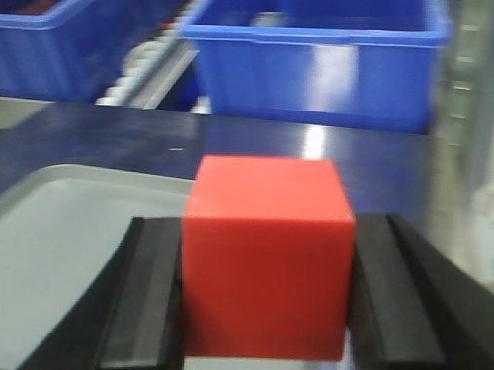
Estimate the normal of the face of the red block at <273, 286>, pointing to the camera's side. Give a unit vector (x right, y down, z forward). [0.01, 0.51, -0.86]
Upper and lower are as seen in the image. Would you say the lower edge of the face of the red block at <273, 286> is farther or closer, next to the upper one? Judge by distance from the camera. farther
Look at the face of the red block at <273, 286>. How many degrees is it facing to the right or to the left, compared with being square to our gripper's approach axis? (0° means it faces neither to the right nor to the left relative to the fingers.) 2° right
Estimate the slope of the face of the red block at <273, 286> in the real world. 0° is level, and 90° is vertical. 87°
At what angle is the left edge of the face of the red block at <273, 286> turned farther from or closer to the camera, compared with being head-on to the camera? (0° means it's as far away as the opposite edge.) 4° closer
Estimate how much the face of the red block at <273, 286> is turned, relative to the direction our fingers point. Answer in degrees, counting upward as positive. -2
